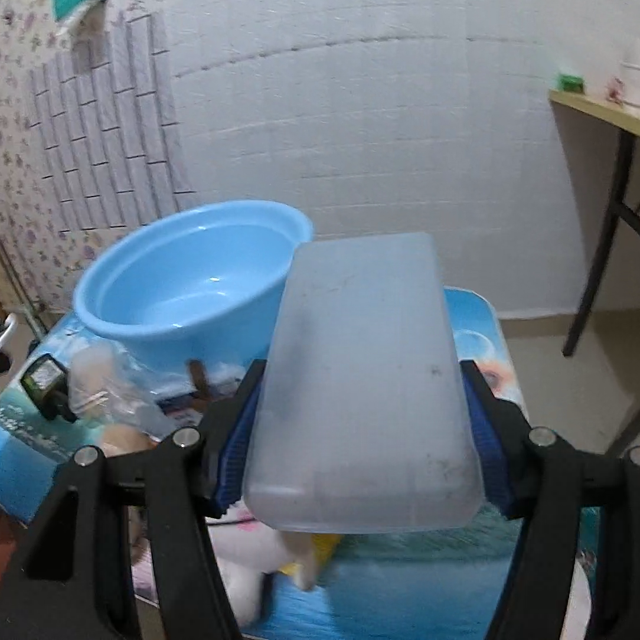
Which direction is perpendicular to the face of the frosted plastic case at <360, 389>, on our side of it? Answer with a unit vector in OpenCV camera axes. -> x=-0.19, y=-0.70, z=-0.69
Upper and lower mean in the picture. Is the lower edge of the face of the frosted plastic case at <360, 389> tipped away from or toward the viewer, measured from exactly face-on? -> toward
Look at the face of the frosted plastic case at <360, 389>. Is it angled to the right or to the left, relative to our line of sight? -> left
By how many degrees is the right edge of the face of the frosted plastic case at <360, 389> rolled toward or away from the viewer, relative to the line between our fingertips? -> toward by 7°
